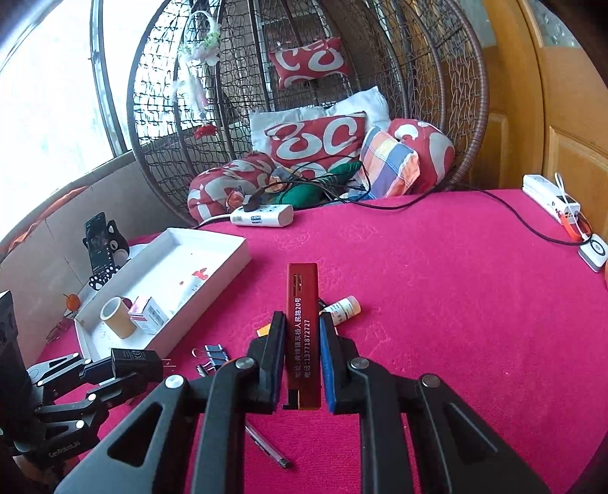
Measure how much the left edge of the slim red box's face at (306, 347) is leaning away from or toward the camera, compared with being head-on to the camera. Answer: 2 deg away
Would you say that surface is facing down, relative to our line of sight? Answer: no
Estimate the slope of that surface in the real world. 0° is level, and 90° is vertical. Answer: 25 deg
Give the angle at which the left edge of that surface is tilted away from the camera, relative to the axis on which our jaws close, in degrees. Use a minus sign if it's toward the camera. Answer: 3
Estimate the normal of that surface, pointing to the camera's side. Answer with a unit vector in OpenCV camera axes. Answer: x=-0.05, y=-0.55, z=-0.84
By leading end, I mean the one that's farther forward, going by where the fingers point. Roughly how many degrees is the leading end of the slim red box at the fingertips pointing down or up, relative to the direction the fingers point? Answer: 43 deg up
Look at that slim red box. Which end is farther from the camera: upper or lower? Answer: upper
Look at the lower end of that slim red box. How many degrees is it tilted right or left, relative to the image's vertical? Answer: 1 deg right
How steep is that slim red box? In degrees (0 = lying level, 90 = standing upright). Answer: 21 deg
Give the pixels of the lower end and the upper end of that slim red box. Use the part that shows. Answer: (304, 410) and (302, 262)
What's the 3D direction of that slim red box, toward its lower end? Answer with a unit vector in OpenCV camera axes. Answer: x=0.01, y=0.83, z=-0.56
